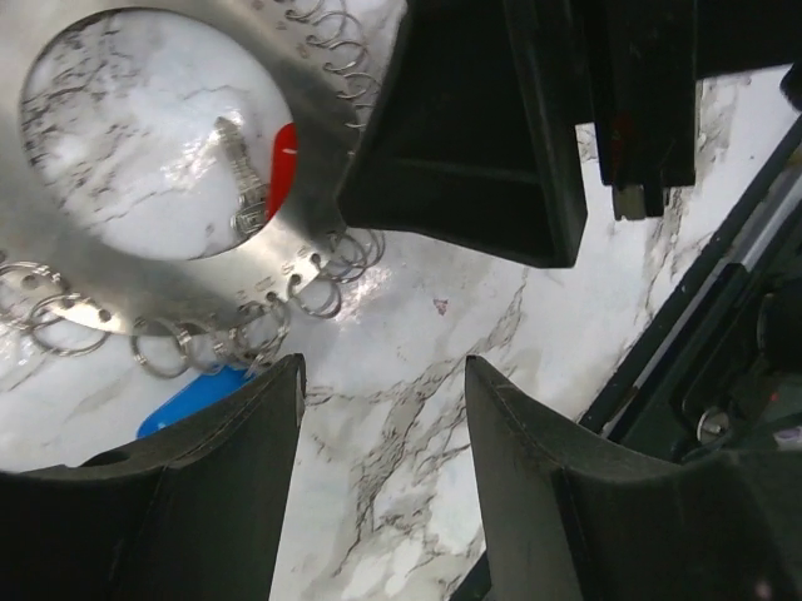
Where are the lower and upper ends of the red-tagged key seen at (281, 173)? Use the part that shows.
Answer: (273, 220) and (291, 123)
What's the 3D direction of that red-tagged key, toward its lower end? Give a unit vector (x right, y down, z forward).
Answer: [-0.17, 0.99, -0.04]
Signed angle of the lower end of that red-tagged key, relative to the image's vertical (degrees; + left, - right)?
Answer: 10
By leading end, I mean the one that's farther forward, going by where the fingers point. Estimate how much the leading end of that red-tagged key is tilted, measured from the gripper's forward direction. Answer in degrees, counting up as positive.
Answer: 38
